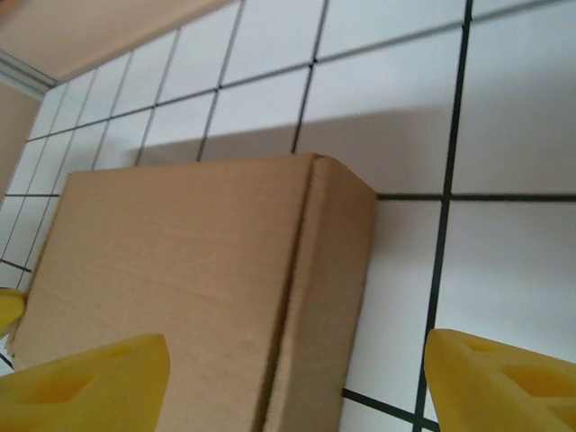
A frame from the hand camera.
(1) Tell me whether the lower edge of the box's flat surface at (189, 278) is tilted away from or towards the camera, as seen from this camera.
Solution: towards
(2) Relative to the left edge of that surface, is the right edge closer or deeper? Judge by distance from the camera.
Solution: closer
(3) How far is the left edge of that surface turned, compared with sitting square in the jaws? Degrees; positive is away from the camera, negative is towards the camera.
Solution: 35
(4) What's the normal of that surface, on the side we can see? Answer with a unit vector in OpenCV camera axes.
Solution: x=-0.59, y=-0.29, z=-0.76
